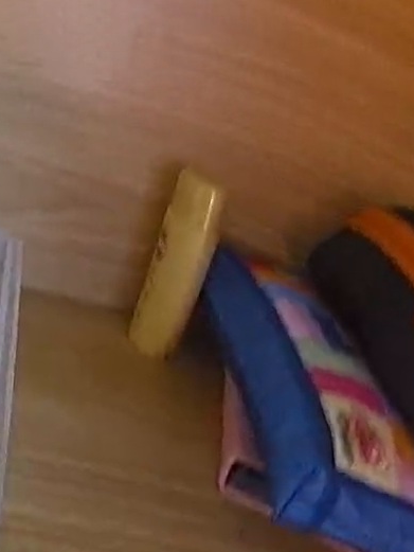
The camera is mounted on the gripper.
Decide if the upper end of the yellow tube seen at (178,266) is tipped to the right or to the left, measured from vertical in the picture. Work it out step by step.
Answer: Ends: upper (203,173); lower (150,359)
Result: to the right
